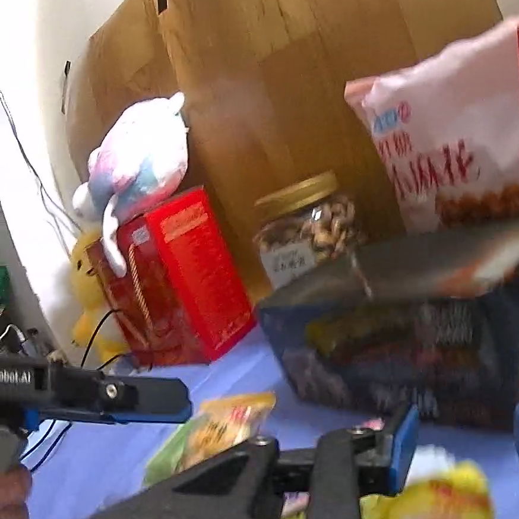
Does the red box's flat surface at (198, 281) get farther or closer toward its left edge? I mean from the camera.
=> Closer.
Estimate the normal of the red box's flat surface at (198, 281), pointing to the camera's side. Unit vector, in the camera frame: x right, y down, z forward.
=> (0.66, -0.16, -0.74)
